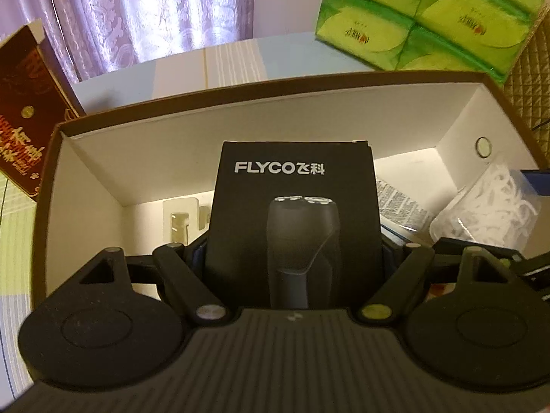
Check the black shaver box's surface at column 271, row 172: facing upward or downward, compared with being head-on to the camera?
Upward

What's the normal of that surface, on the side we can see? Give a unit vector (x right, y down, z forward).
[-0.04, -0.34, -0.94]

